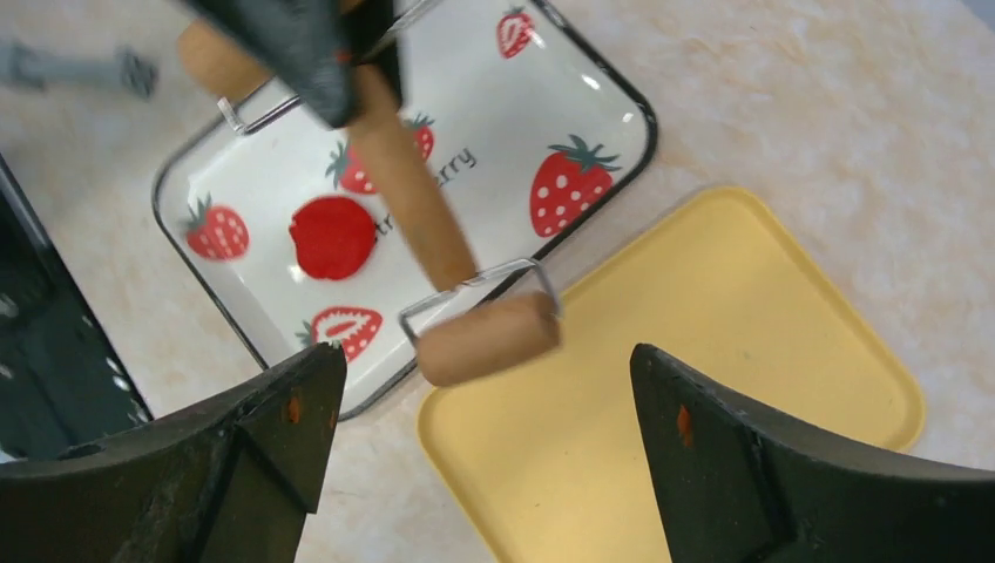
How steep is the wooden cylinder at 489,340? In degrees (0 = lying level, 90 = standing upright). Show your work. Ends: right 558,314; left 419,368
Axis, left to right (right, down, forward): [0.89, -0.38, -0.26]
Up: [-0.10, -0.14, -0.99]
Result: 13°
